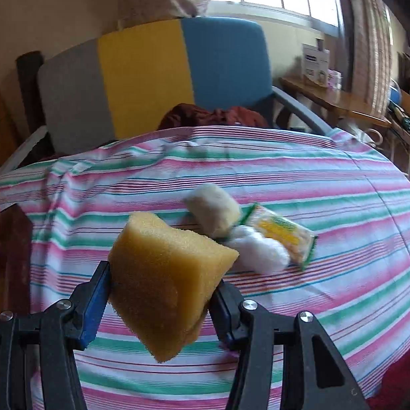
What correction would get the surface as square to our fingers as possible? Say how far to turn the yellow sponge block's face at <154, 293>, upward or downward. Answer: turn it down by 21 deg
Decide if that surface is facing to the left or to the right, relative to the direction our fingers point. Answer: left
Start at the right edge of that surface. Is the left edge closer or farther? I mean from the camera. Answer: farther
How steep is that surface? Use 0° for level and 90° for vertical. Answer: 41 deg
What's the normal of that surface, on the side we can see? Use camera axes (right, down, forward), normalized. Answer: (-0.29, -0.11, -0.95)
